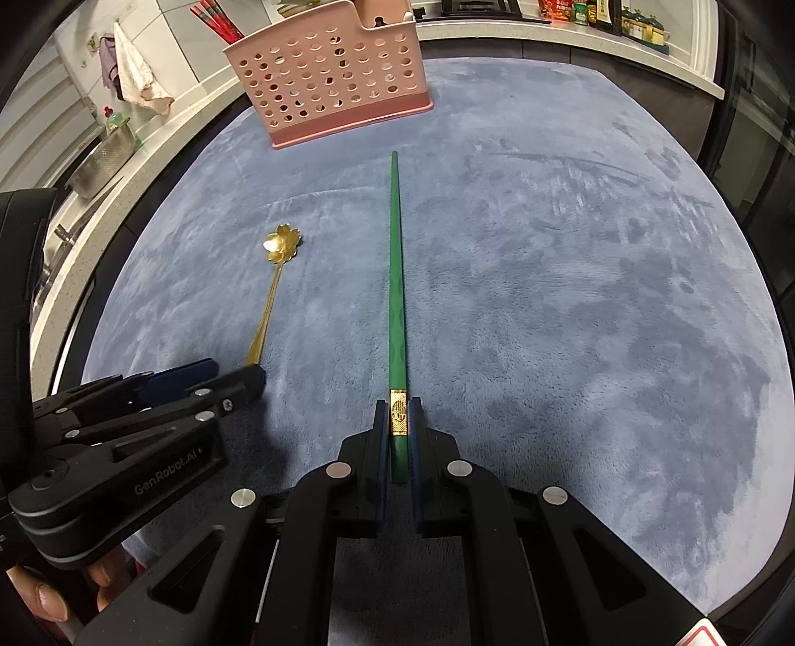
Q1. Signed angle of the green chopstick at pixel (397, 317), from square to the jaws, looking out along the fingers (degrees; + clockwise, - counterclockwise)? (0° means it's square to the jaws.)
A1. -2

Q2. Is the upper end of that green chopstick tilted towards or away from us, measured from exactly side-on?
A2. away

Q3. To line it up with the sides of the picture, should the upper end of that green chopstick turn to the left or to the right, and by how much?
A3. turn it right by 1°

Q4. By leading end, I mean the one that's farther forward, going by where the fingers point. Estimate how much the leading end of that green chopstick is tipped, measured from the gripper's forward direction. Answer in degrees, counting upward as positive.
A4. 47

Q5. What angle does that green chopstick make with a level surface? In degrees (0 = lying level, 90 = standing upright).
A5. 2°

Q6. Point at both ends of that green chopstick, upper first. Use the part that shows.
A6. (394, 151) and (400, 484)

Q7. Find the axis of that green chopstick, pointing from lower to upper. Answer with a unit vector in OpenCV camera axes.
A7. (-0.02, -0.86, 0.51)

